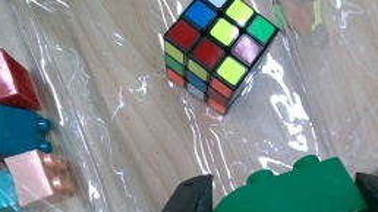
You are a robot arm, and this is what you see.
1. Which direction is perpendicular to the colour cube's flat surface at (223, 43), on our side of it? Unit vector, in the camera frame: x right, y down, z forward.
(0.02, -0.29, -0.96)
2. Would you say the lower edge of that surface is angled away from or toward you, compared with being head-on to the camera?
Toward
